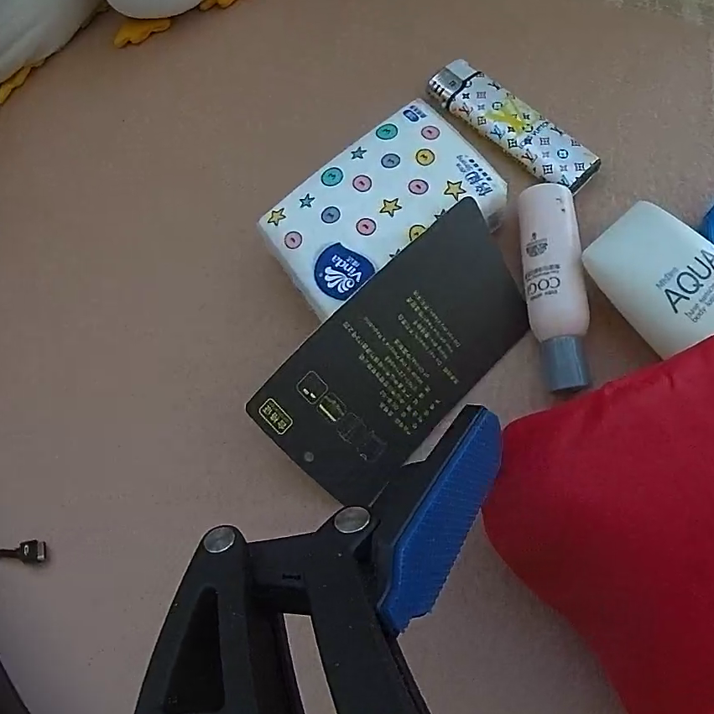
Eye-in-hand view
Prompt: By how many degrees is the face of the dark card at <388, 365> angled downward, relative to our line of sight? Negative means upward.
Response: 12

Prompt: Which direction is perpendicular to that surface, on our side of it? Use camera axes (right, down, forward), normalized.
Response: (0.16, 0.18, -0.97)

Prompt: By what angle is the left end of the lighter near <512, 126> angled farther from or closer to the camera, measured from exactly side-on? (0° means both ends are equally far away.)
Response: farther from the camera by 24 degrees

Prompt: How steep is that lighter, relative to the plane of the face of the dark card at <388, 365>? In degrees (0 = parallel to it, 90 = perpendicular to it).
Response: 34 degrees

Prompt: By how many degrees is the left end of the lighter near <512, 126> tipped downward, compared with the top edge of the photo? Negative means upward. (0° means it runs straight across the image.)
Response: -37

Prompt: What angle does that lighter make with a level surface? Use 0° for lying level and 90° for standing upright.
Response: 0 degrees

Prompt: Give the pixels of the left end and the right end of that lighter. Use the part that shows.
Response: <437, 69> and <588, 184>

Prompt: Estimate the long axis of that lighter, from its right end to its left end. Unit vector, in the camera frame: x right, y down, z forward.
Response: (-0.68, -0.64, 0.35)

